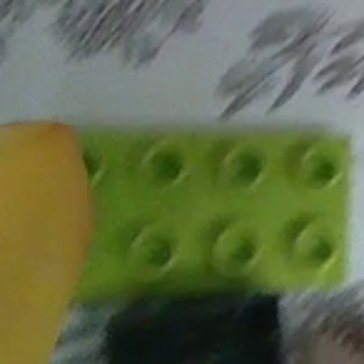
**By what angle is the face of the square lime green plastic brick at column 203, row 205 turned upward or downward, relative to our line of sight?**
6° up.

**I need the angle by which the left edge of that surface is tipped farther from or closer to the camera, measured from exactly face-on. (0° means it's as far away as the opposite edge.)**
6° closer.

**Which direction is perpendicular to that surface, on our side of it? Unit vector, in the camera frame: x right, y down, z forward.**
[0.08, -0.13, -0.99]

